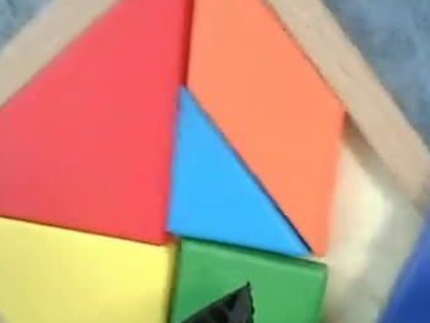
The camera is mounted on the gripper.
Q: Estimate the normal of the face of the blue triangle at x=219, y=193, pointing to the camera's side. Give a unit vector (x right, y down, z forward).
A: (-0.27, 0.13, -0.95)
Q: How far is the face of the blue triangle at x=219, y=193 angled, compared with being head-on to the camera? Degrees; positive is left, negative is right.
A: 15
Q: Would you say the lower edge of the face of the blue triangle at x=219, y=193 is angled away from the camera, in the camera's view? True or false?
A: True
